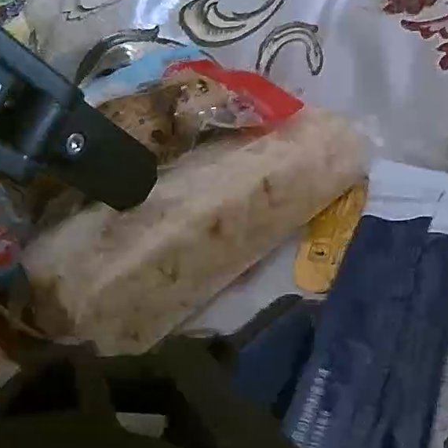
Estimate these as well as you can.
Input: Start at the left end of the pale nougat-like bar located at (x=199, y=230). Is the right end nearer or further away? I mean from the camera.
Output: further away
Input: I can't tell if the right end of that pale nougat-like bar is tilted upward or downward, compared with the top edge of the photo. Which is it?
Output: upward
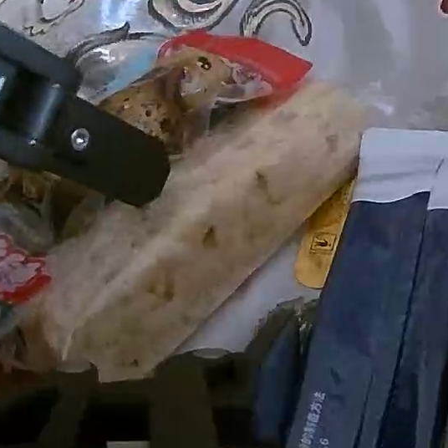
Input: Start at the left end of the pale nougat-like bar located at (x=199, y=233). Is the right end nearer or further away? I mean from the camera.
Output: further away
